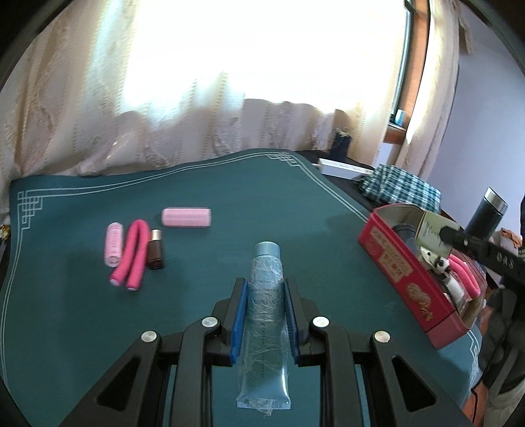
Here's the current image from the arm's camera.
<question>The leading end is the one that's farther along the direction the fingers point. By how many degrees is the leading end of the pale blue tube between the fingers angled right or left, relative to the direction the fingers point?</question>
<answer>Right by 3°</answer>
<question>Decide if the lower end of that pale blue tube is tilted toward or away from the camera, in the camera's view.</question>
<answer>Toward the camera</answer>
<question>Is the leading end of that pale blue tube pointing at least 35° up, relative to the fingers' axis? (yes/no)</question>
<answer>No</answer>
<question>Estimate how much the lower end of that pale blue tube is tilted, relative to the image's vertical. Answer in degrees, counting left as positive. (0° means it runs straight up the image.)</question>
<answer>2</answer>
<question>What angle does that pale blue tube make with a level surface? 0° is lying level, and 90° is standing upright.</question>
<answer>3°</answer>
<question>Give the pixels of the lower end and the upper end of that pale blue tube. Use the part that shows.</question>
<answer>(260, 416) and (268, 241)</answer>
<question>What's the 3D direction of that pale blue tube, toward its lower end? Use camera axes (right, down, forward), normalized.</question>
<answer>[-0.05, 0.57, -0.82]</answer>
